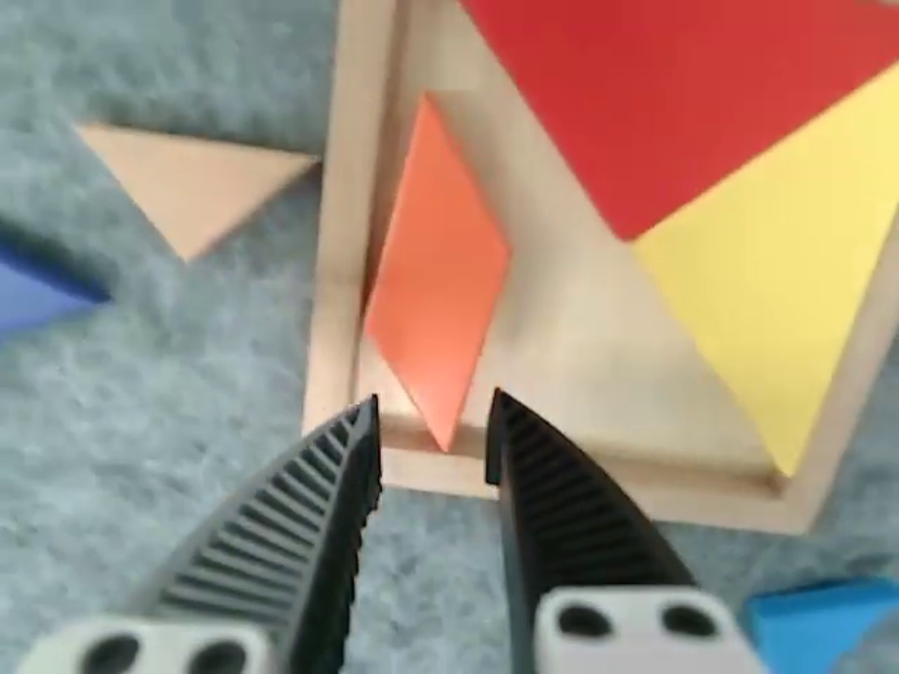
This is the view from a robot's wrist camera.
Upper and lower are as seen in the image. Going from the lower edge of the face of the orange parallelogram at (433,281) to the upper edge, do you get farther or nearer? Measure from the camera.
nearer

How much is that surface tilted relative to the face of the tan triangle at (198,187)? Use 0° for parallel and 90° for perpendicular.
7°

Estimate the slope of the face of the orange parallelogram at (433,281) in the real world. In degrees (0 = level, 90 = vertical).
9°

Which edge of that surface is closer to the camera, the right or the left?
right

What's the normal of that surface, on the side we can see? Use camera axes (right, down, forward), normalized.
x=-0.13, y=0.24, z=-0.96

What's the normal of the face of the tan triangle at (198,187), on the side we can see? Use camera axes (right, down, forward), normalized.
x=-0.02, y=0.28, z=-0.96

